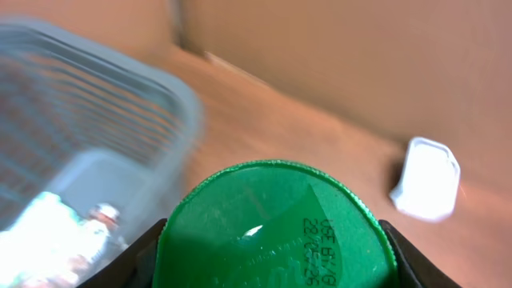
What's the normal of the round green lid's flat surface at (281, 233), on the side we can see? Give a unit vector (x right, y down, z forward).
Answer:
x=-0.06, y=-0.40, z=-0.91
